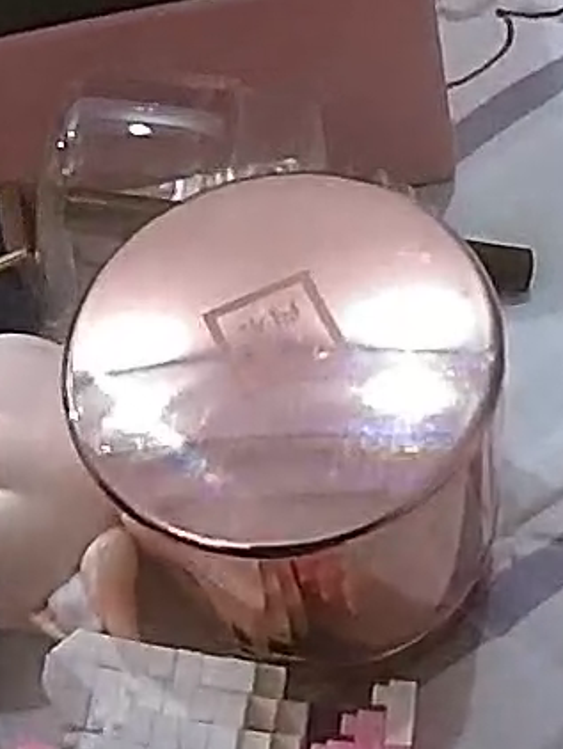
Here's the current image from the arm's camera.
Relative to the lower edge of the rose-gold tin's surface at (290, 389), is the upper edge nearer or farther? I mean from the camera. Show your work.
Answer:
Normal (right, down, forward): x=-0.14, y=-0.46, z=-0.88
Result: Farther.
